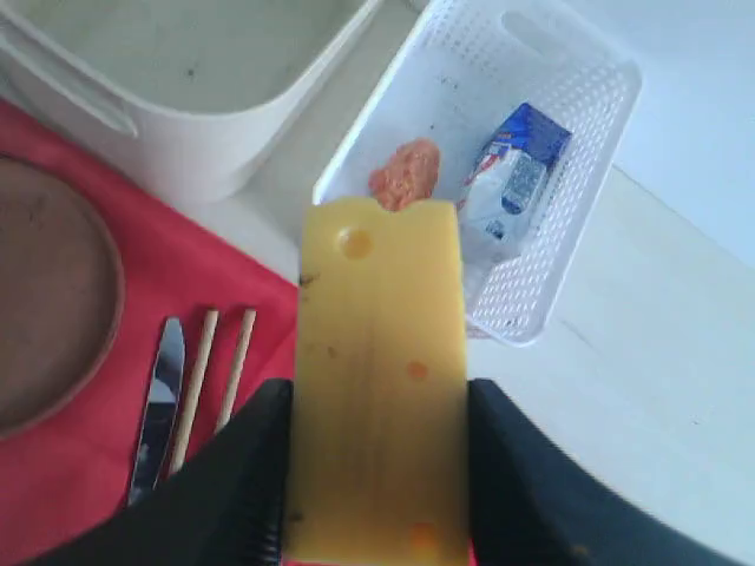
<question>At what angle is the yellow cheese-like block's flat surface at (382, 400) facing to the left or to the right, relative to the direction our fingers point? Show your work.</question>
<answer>Normal (right, down, forward): (0.01, -0.29, -0.96)
Fingers: (-0.02, -0.39, 0.92)
Result: 1° left</answer>
